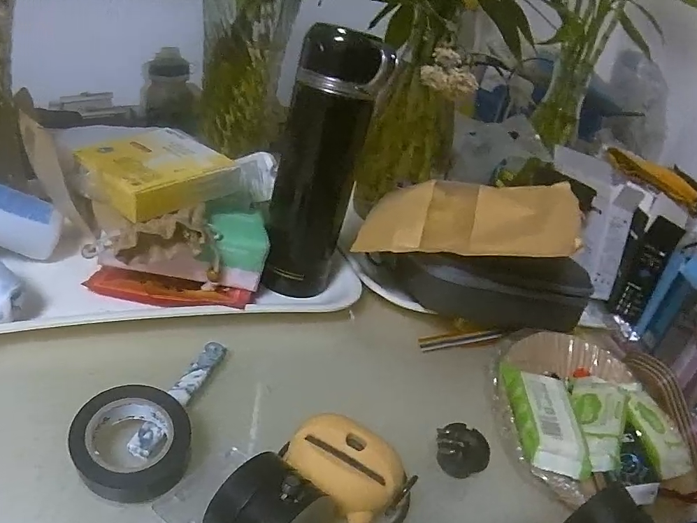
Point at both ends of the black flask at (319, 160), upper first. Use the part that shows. (353, 29) and (284, 294)
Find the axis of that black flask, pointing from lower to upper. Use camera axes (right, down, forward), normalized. x=0.29, y=-0.83, z=-0.47
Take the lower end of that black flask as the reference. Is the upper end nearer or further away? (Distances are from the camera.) Nearer.
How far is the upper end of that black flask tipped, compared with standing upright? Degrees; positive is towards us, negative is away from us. 1
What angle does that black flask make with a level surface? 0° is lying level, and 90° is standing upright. 88 deg.
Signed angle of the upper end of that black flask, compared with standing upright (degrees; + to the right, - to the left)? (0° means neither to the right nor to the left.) 2
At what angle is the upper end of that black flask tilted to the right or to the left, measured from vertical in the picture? To the right by 14 deg.
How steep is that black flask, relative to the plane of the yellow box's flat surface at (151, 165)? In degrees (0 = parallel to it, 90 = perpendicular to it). 84 deg.
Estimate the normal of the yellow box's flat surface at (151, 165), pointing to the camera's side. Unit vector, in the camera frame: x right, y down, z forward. x=0.24, y=-0.81, z=-0.54
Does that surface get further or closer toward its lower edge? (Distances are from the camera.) Closer.
